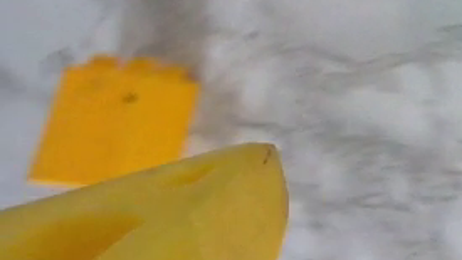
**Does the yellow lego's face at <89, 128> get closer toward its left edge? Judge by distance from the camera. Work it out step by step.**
Normal (right, down, forward): [-0.53, -0.11, -0.84]
Result: no

